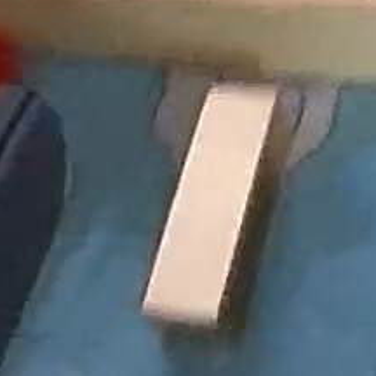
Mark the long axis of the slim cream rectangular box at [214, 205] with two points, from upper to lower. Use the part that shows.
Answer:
[253, 80] and [176, 329]
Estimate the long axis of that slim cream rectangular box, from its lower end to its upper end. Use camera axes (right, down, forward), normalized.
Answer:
x=0.28, y=-0.85, z=0.45
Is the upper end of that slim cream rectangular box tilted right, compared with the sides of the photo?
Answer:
Yes.
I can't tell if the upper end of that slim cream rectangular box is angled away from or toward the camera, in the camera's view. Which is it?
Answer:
Away from the camera.
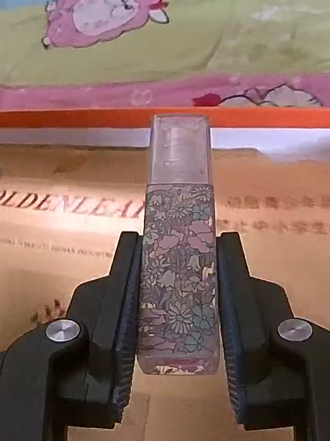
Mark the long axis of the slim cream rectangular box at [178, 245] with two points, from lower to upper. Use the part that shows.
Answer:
[178, 374] and [178, 114]
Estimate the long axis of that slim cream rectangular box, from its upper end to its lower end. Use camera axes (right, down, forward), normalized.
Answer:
x=-0.02, y=0.90, z=-0.44
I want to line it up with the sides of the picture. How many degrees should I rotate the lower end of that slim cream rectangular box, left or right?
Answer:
0°.
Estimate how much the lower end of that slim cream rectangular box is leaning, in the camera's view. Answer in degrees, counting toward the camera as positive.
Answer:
25
